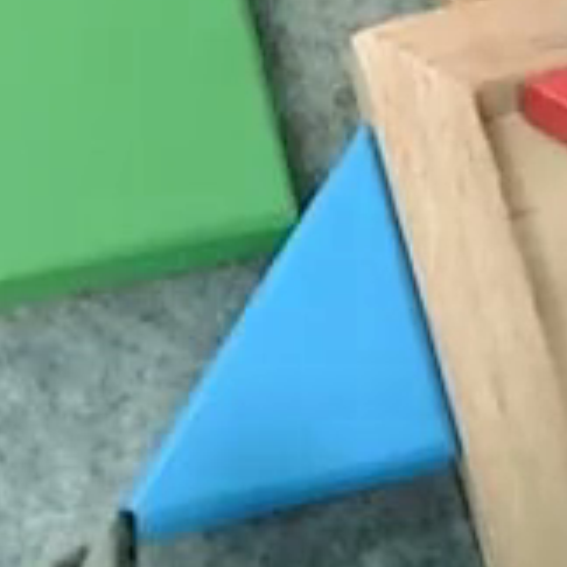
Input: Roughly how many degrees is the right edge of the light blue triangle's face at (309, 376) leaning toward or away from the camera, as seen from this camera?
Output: Away from the camera by 4°
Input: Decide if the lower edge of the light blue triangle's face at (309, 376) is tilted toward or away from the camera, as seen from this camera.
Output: Toward the camera
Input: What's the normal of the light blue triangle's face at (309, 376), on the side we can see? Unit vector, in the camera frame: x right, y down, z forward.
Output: (0.04, -0.29, -0.96)
